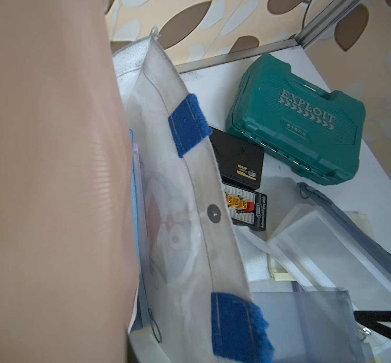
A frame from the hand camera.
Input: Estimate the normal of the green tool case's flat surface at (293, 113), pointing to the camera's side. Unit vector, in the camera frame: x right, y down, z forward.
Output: x=0.49, y=-0.27, z=-0.83
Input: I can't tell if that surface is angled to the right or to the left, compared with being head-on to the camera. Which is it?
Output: To the right
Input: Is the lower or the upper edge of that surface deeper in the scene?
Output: The upper edge
